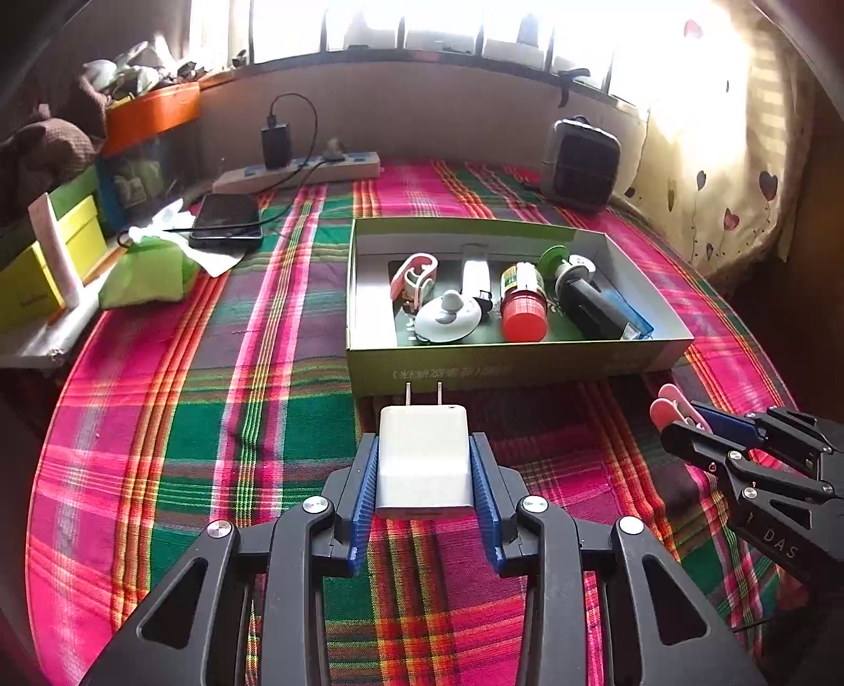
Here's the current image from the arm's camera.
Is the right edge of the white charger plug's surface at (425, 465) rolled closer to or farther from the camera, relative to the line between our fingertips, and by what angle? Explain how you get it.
Normal (right, down, forward): x=-0.01, y=-0.66, z=-0.75
Line between the fingertips: x=1.00, y=0.01, z=0.02
Result: 2° closer.

